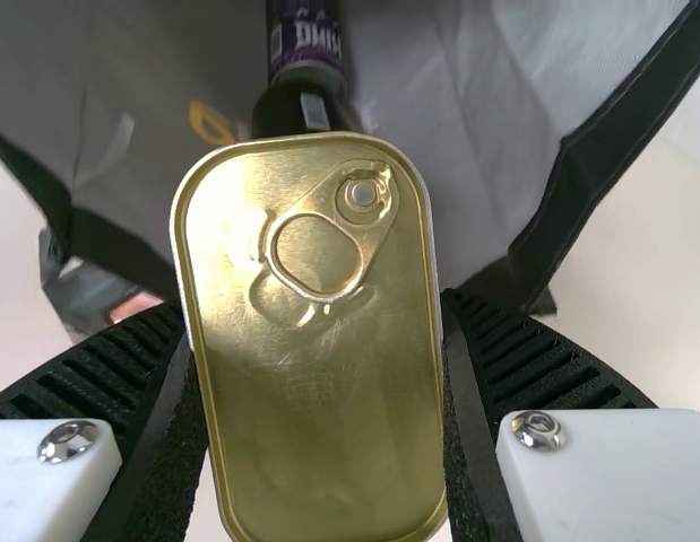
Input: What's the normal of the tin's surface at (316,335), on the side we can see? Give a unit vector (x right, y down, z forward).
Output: (0.05, 0.03, -1.00)
